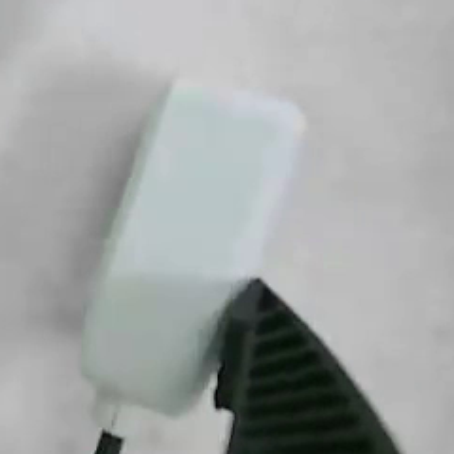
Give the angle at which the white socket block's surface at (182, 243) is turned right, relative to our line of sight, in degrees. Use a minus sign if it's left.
-2
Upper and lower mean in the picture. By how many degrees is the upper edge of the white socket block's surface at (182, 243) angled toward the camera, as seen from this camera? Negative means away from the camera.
11
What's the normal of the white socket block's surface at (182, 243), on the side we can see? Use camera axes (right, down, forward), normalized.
[0.00, 0.18, -0.98]
